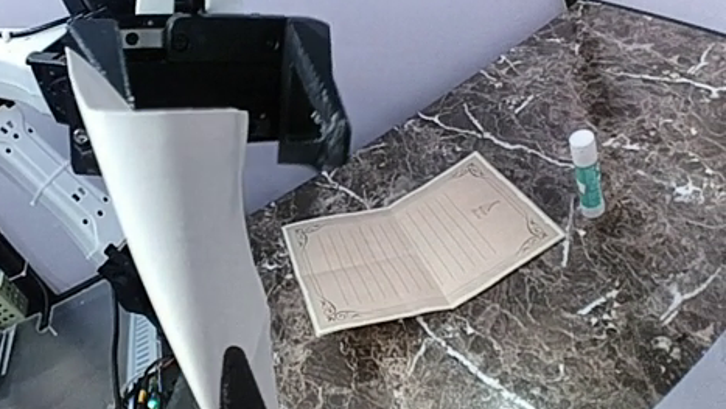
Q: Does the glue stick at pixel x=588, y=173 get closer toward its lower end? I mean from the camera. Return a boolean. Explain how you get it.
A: Ends: lower x=593, y=217; upper x=580, y=129
Axis, upper to lower (right, down, forward): (0.35, 0.73, 0.58)
Result: false
